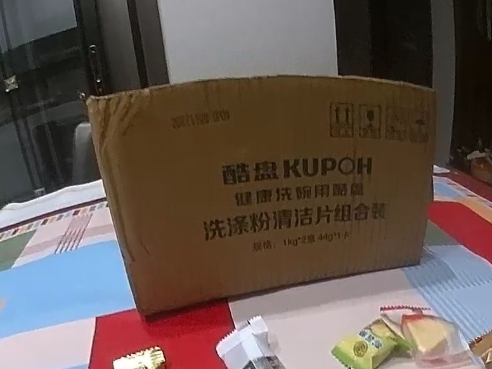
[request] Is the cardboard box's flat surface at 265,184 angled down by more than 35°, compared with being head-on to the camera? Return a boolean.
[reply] false
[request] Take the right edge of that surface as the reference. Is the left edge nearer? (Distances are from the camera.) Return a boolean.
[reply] true
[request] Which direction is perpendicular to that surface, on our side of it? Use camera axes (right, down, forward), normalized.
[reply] [0.30, 0.23, -0.93]
